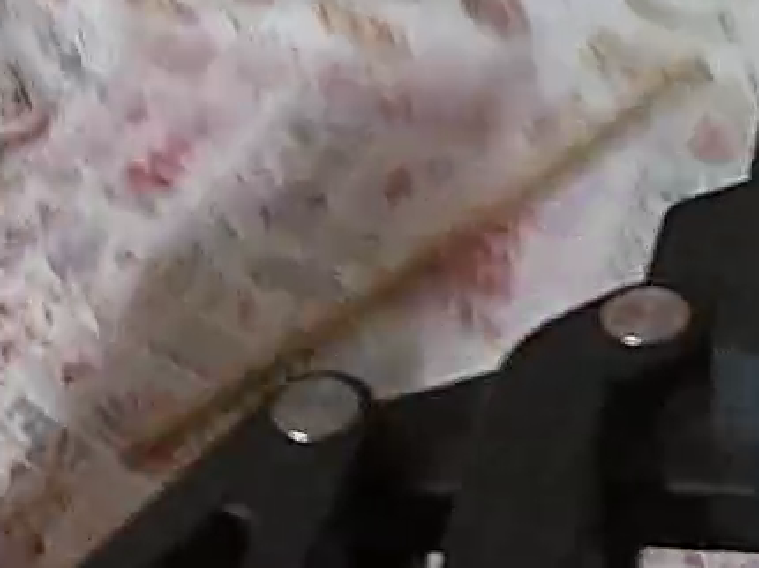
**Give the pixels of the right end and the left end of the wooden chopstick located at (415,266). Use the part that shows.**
(703,59) and (130,462)

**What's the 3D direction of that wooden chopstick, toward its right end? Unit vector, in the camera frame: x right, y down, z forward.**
(0.81, -0.58, 0.07)

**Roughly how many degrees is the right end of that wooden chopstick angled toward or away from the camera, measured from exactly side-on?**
7 deg away

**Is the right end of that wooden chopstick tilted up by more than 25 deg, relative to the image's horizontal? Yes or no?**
Yes

